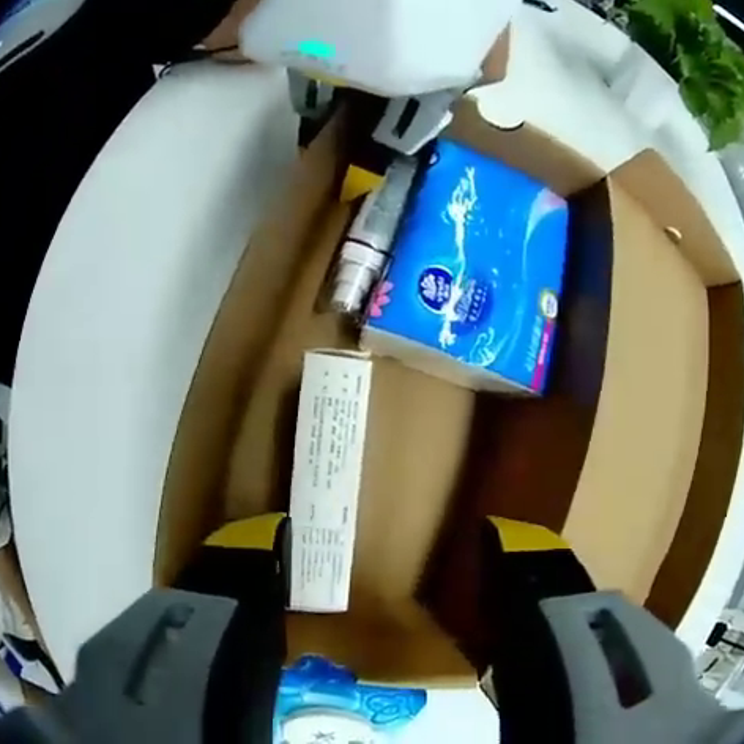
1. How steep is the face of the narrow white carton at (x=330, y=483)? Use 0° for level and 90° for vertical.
1 deg
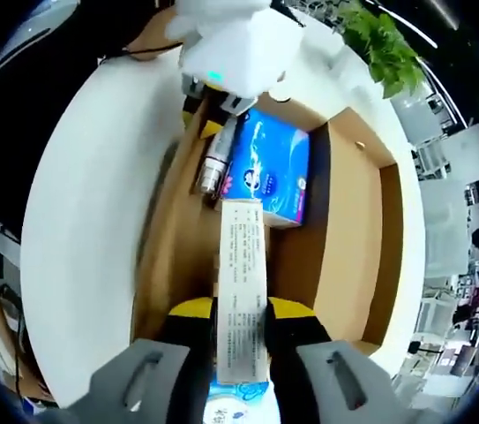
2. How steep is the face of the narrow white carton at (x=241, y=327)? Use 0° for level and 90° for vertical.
28 deg
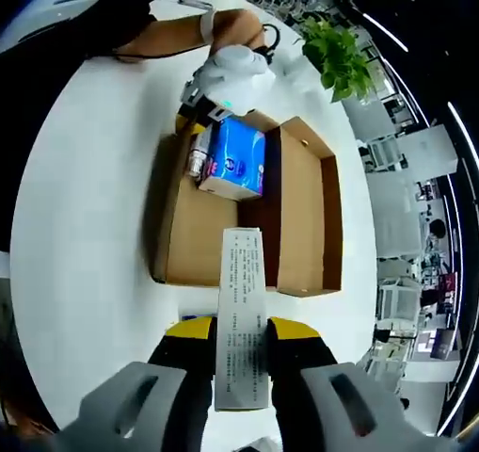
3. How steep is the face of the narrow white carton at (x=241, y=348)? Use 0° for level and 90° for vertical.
43 deg
